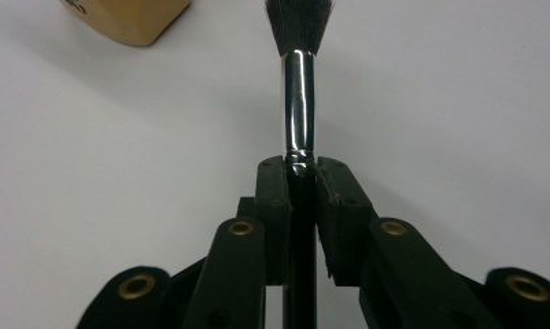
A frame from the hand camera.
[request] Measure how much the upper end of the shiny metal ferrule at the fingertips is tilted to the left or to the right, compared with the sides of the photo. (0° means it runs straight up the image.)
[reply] to the left by 2 deg
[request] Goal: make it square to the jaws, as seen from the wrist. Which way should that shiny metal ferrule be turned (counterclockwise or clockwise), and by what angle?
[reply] turn it clockwise by 2 deg
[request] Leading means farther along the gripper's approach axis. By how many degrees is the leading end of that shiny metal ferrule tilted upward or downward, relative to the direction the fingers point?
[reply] upward by 69 deg
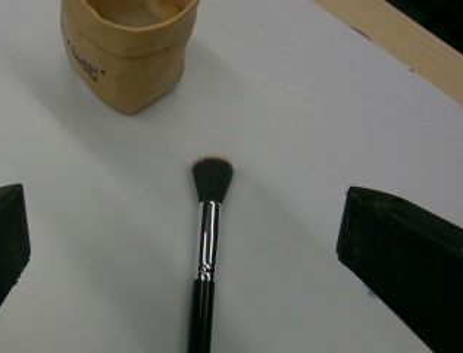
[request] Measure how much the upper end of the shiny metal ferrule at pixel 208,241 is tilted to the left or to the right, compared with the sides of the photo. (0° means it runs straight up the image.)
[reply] to the right by 3 deg
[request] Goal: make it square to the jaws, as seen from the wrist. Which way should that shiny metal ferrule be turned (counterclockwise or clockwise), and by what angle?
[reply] turn it counterclockwise by 7 deg
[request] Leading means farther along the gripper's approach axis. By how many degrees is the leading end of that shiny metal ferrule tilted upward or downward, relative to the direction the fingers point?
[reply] upward by 54 deg
